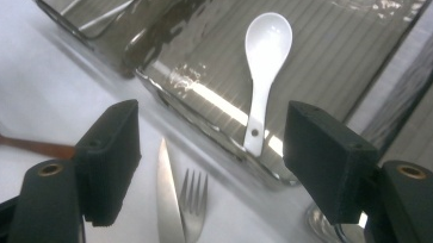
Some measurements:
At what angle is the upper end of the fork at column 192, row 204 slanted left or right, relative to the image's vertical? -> Left by 4°.
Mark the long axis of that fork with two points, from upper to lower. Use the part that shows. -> column 190, row 169 and column 195, row 242
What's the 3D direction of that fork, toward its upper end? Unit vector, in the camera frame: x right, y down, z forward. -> x=-0.11, y=-0.92, z=0.37
